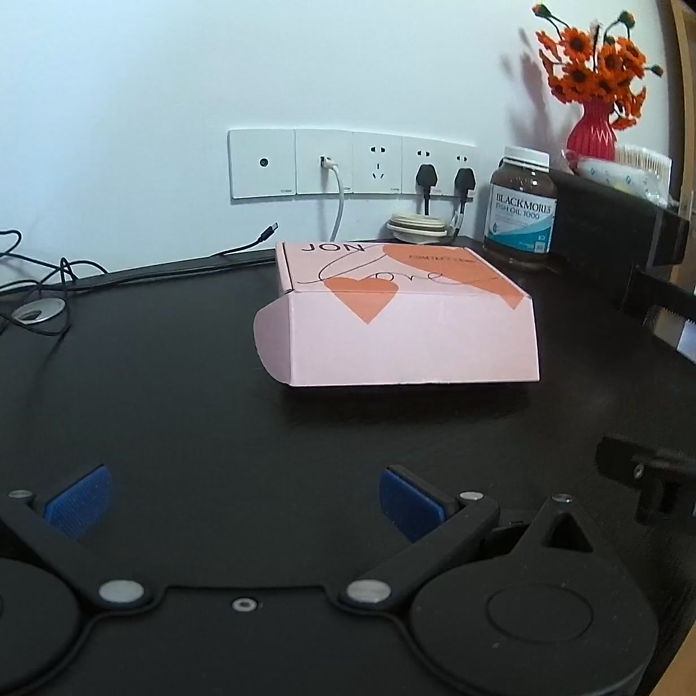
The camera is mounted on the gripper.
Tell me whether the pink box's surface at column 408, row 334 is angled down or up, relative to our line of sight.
up

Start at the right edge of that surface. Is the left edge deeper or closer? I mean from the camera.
closer

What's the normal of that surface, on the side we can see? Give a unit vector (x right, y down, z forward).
(0.20, -0.14, -0.97)

